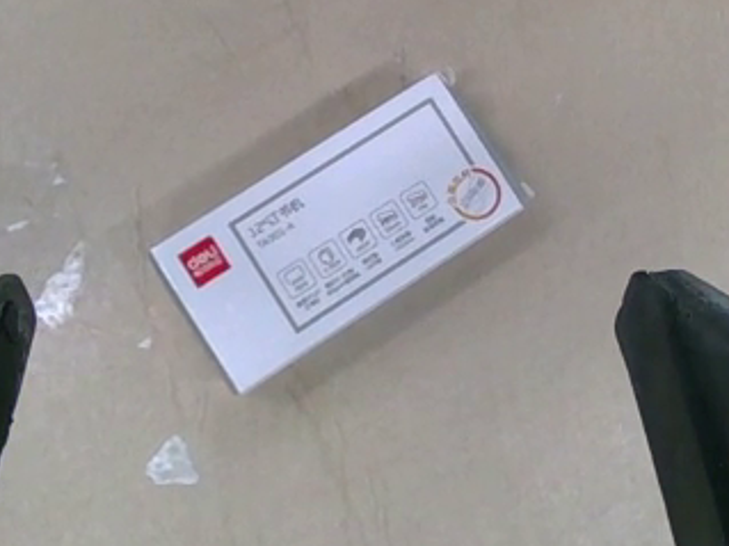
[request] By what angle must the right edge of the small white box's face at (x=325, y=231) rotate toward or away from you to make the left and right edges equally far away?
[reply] turn it 3° toward me
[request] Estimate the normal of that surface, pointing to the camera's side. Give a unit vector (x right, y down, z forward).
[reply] [0.09, 0.01, -1.00]
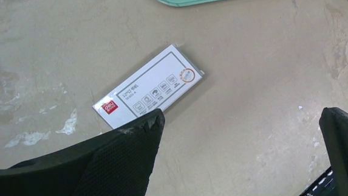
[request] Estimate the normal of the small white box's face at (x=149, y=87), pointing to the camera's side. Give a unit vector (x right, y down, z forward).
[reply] [-0.04, -0.06, -1.00]
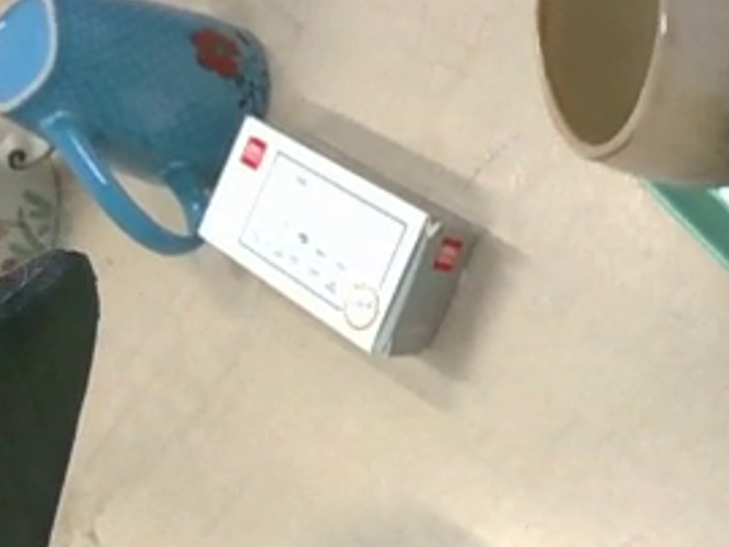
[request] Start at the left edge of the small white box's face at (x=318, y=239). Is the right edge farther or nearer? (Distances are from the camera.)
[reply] nearer
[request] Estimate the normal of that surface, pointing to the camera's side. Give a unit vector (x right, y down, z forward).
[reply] [-0.65, -0.13, -0.75]
